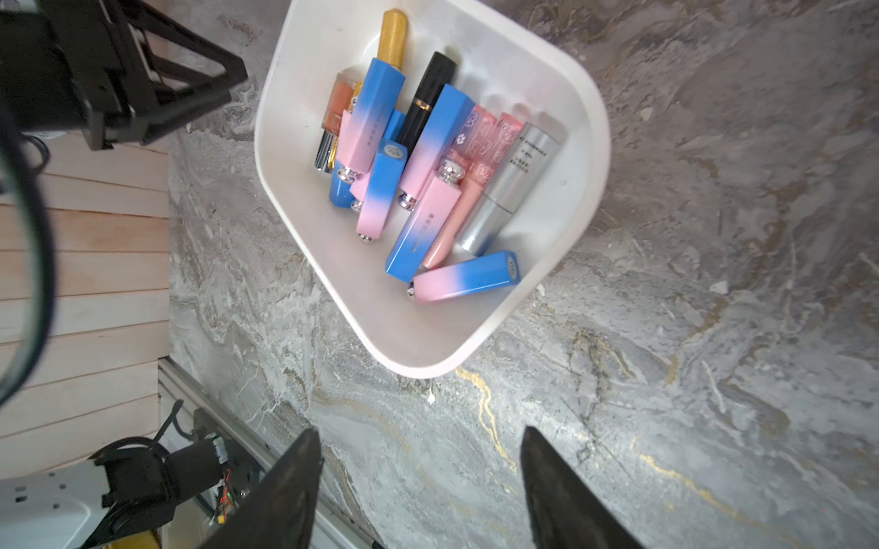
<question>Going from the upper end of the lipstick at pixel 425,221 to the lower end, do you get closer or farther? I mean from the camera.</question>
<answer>farther</answer>
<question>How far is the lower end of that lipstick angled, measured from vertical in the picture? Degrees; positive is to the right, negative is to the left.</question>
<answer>-29</answer>
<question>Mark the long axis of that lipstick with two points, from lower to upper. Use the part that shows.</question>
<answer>394,276 and 457,163</answer>
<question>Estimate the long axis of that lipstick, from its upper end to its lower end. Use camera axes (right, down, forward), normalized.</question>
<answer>[-0.52, 0.77, 0.38]</answer>
